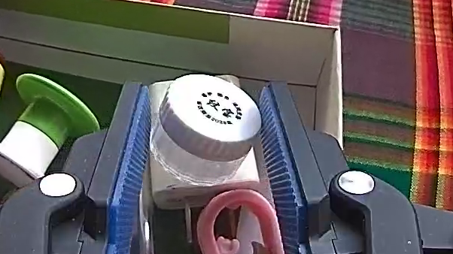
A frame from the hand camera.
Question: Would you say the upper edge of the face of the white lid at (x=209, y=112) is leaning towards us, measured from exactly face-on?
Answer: no

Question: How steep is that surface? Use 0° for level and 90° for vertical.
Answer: 17°

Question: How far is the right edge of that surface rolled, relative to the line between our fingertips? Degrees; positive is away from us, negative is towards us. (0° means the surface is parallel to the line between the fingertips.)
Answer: 14

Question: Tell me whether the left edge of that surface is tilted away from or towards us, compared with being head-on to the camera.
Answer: towards

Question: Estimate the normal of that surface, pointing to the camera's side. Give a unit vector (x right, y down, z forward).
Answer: [0.27, -0.62, -0.74]

